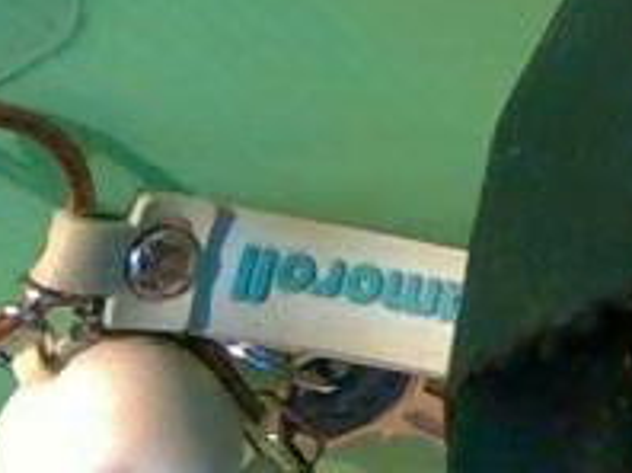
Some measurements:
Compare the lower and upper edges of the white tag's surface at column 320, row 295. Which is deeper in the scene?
The lower edge.
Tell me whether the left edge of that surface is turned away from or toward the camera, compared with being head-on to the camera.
Toward the camera.
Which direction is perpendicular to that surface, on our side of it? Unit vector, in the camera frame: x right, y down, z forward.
x=0.30, y=0.17, z=-0.94
